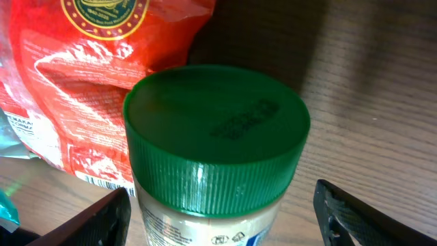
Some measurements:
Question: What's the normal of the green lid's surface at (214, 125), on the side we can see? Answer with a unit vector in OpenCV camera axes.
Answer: [0.09, -0.72, -0.69]

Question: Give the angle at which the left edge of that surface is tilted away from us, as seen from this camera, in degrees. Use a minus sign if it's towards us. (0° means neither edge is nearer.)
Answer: -6

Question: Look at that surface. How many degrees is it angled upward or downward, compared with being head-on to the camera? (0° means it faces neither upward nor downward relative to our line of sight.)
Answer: Up by 46°

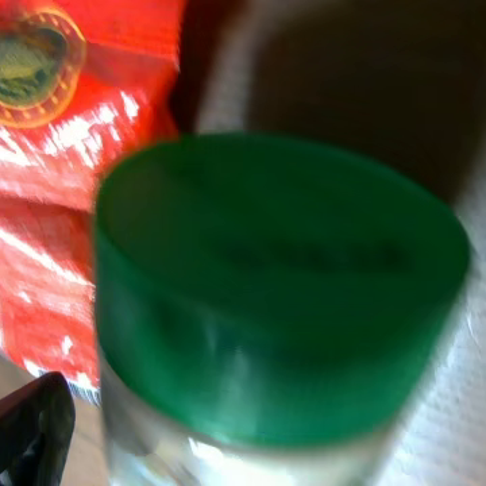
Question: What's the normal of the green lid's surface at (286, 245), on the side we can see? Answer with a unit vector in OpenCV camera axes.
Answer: [0.12, -0.69, -0.71]

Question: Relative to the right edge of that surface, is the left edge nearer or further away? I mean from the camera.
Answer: Nearer

